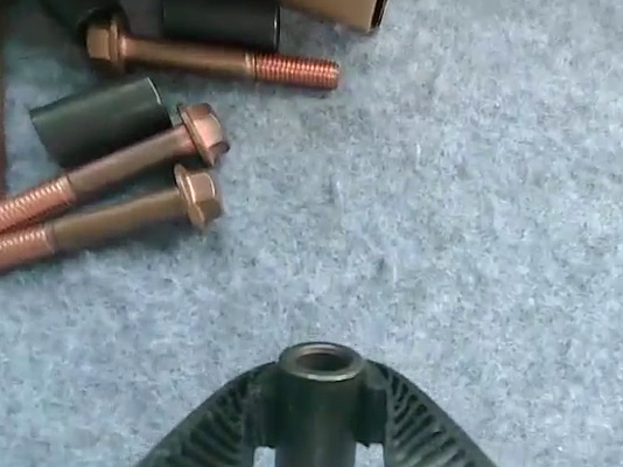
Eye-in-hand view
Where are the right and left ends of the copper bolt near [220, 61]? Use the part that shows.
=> [339, 78] and [86, 42]
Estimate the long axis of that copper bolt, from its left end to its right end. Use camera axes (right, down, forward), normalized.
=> (0.99, 0.06, 0.16)
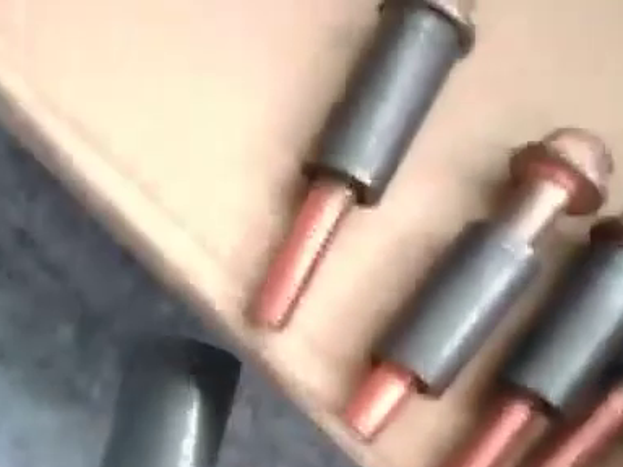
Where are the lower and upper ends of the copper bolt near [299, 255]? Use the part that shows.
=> [261, 327] and [339, 180]
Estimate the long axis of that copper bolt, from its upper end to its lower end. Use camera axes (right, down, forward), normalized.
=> (-0.45, 0.86, -0.24)
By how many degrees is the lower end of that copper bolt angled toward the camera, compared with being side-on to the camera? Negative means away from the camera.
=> 12
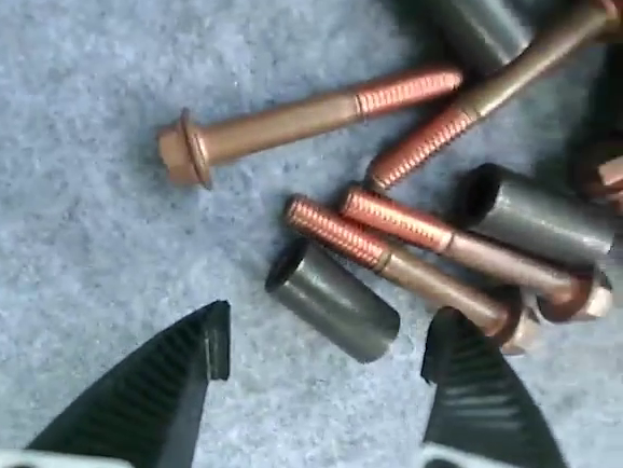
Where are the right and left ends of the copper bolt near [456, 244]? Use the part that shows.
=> [589, 300] and [345, 198]
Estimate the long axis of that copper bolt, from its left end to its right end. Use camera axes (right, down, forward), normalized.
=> (0.91, 0.37, 0.20)
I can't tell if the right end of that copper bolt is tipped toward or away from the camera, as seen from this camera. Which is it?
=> away from the camera
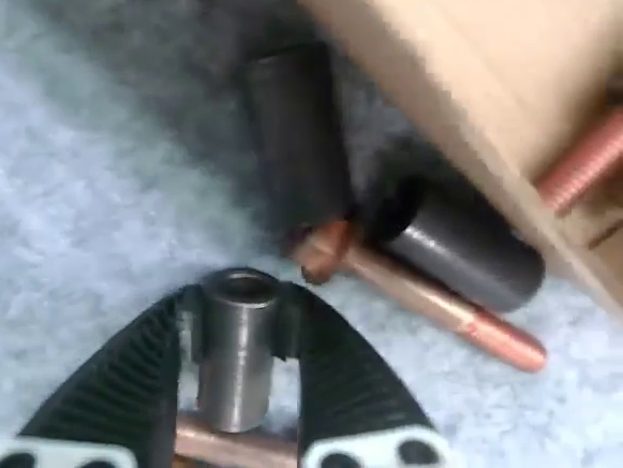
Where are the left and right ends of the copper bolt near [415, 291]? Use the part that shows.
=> [305, 230] and [545, 363]
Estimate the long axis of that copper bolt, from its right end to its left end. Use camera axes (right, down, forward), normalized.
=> (-0.85, -0.47, -0.24)
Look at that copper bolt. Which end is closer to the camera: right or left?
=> the left end
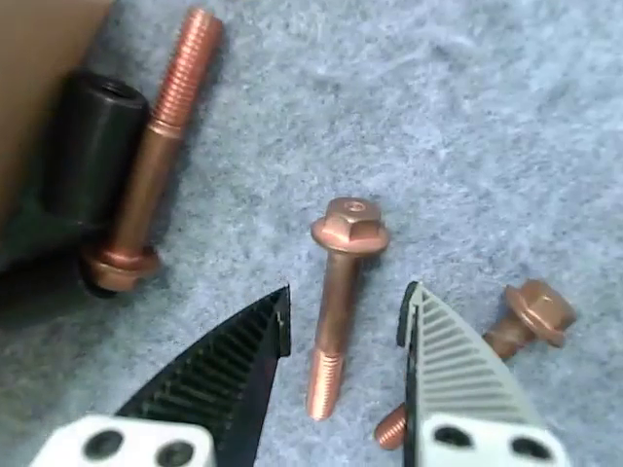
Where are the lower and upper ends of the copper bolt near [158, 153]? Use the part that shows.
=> [109, 290] and [207, 12]
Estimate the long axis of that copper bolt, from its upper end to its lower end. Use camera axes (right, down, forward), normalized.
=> (-0.44, 0.82, 0.37)
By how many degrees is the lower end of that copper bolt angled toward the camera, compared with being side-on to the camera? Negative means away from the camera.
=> -23
